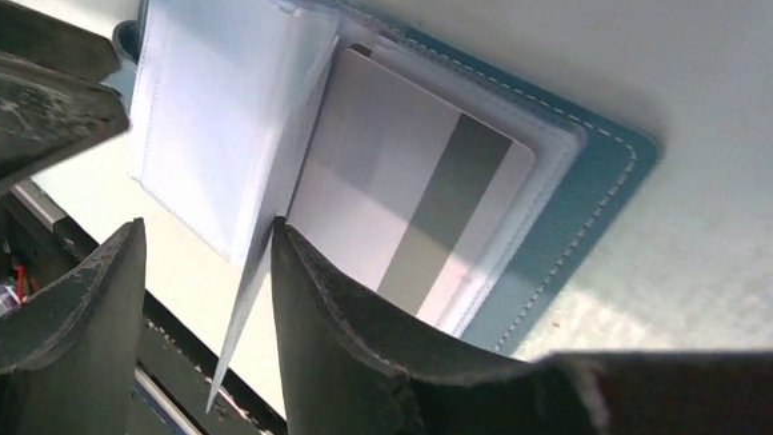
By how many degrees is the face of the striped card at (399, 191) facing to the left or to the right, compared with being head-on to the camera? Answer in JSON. {"direction": "left", "degrees": 31}
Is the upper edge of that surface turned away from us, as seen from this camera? no
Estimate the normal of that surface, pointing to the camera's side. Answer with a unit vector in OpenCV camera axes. x=-0.51, y=0.38, z=-0.78
